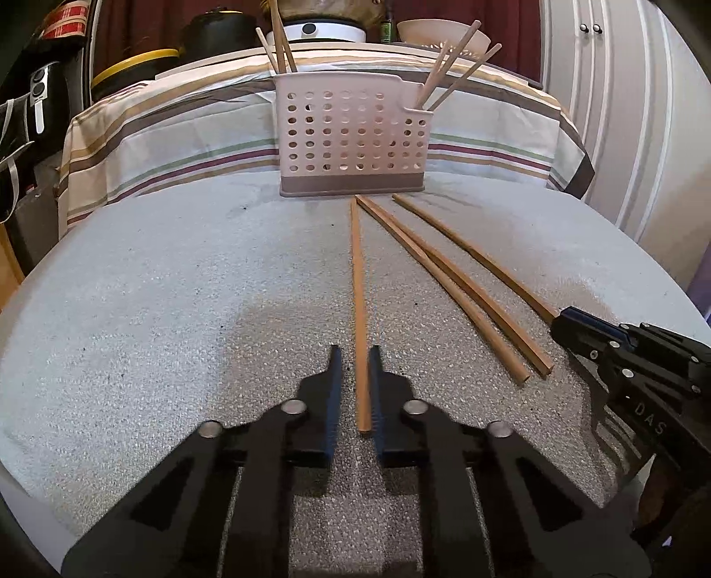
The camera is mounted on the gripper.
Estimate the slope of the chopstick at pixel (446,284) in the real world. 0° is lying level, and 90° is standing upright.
0 degrees
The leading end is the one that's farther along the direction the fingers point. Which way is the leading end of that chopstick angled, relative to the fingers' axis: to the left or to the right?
To the left
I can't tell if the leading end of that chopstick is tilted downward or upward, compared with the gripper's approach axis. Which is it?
Upward
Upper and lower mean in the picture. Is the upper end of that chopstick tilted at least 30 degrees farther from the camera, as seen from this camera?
Yes
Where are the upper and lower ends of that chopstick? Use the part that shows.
(358,194) and (526,379)
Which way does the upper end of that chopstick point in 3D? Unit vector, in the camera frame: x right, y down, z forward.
x=-0.35, y=-0.62, z=0.70
